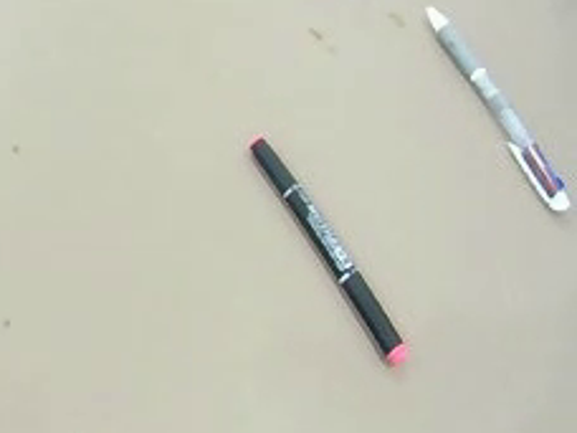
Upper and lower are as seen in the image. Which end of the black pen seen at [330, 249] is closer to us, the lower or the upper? lower
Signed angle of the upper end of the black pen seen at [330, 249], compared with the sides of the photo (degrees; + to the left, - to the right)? 33
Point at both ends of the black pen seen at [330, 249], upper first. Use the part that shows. [254, 139] and [400, 362]
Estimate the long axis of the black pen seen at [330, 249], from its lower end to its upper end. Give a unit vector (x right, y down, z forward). x=-0.55, y=-0.78, z=0.30
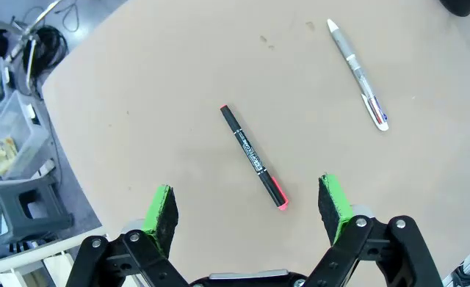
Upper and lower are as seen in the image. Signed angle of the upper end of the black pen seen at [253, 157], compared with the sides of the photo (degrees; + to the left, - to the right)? 32
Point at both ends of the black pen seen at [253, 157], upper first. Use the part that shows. [222, 106] and [285, 208]
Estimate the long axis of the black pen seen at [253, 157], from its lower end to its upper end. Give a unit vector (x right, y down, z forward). x=-0.52, y=-0.85, z=0.05
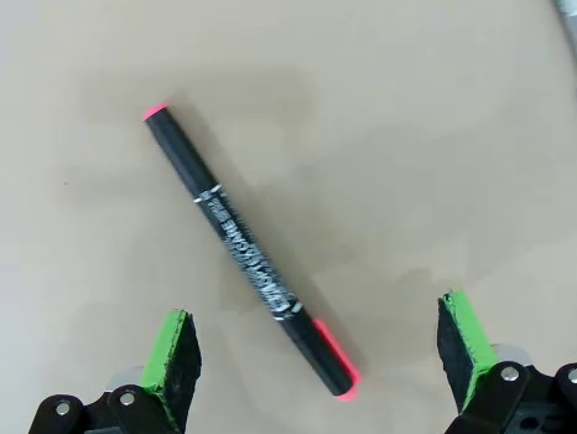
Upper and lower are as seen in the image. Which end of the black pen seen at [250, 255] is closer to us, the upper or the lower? upper
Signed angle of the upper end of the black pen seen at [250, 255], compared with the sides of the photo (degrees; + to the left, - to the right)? 35
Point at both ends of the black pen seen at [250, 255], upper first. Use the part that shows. [151, 108] and [355, 397]
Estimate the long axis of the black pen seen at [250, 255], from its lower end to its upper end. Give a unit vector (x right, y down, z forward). x=-0.54, y=-0.81, z=-0.24
